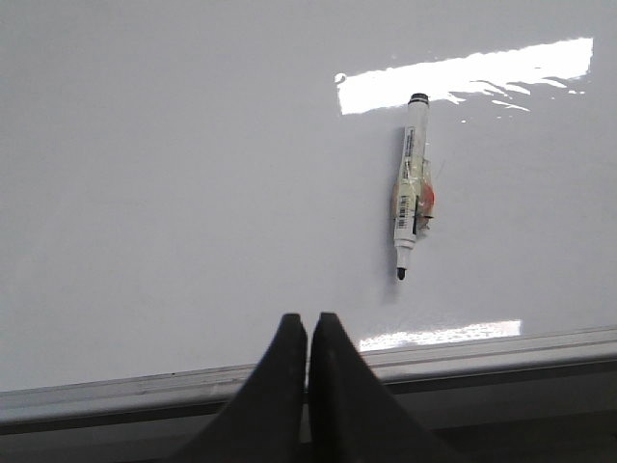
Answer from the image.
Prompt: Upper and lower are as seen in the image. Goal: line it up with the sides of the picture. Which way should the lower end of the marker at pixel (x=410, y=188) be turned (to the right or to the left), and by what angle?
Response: turn it 6° right

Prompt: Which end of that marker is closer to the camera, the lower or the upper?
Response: lower

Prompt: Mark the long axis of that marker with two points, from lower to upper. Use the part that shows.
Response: (x=400, y=279) and (x=420, y=93)

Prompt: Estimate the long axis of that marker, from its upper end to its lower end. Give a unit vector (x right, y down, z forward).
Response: (-0.15, 0.97, -0.20)

